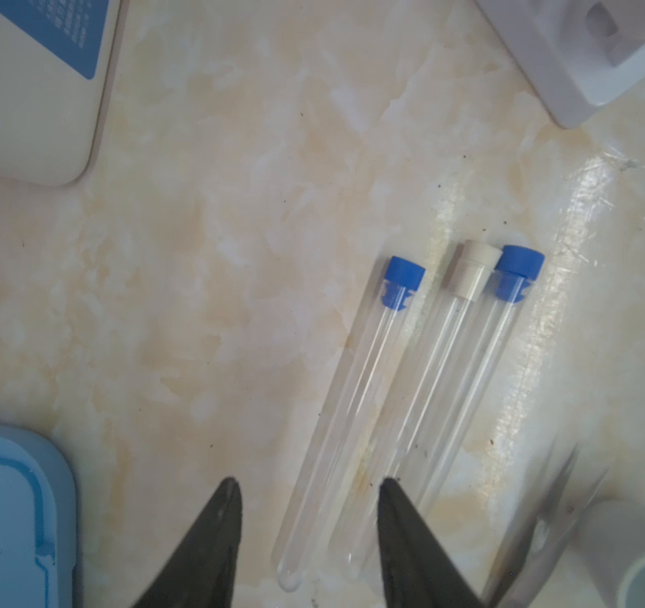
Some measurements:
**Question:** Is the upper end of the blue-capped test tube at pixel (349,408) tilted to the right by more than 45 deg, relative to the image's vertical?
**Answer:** no

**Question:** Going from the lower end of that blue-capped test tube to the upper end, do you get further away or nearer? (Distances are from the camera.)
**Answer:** nearer

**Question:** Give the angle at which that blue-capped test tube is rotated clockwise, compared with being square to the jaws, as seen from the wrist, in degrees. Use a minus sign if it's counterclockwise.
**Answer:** 21

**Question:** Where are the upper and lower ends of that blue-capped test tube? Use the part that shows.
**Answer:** (407,260) and (279,586)

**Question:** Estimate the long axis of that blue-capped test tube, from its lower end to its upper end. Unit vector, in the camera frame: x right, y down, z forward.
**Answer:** x=0.36, y=-0.92, z=-0.14

